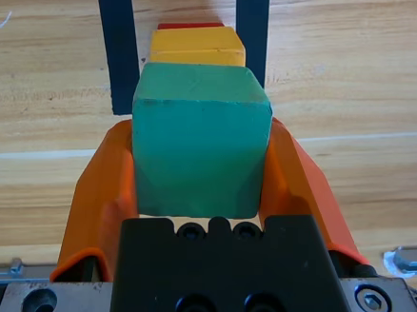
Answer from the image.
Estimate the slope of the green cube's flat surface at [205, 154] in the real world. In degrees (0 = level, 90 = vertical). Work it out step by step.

Normal (right, down, forward): [0.09, 0.48, -0.88]
Up: [0.09, 0.55, -0.83]
Result: 5 degrees.

